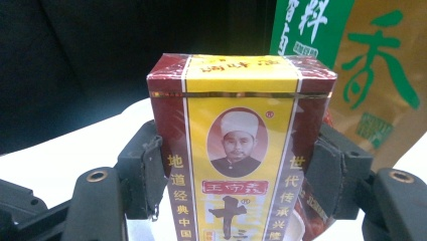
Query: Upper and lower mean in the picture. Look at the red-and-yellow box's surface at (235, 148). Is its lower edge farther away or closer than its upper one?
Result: farther away
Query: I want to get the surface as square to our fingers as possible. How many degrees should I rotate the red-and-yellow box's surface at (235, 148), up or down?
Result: turn it up by 10 degrees
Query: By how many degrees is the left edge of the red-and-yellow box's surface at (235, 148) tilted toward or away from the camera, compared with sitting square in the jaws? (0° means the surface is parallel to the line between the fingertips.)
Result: away by 1 degree
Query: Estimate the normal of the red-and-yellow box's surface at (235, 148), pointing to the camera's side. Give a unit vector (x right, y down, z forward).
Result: (-0.02, 0.46, -0.89)
